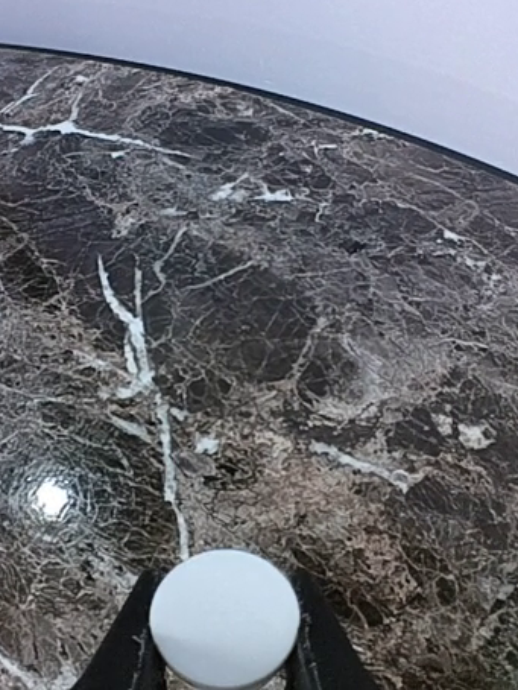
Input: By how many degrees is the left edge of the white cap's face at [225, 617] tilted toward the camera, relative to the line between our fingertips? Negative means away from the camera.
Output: -4
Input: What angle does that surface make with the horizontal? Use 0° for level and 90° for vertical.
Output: 11 deg
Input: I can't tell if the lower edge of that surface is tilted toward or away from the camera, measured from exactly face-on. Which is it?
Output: toward the camera
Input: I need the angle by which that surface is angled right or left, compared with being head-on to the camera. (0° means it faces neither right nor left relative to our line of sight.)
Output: 4 deg left
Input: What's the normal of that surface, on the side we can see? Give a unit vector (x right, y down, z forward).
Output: [-0.02, -0.67, -0.75]
